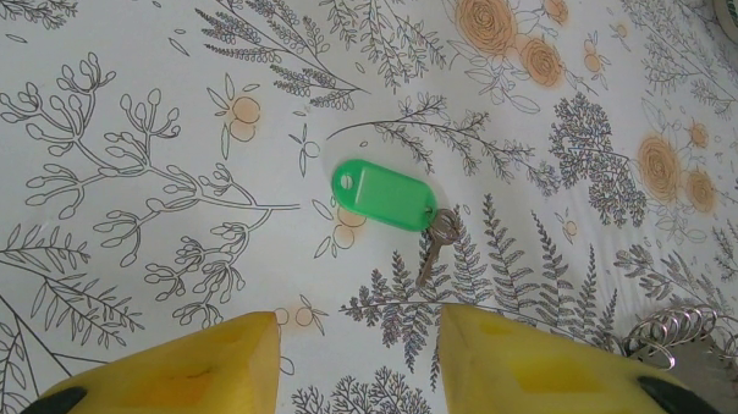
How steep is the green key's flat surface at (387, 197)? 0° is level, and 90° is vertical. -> 5 deg.
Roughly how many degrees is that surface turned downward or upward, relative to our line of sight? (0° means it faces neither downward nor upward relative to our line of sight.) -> 5 deg up.
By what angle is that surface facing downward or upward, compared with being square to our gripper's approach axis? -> 35 deg up.
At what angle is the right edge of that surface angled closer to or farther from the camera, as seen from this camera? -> 27 deg farther.
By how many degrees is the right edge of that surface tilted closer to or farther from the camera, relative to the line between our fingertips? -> 23 deg farther.
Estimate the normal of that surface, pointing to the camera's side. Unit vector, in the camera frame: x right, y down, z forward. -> [0.41, -0.05, -0.91]
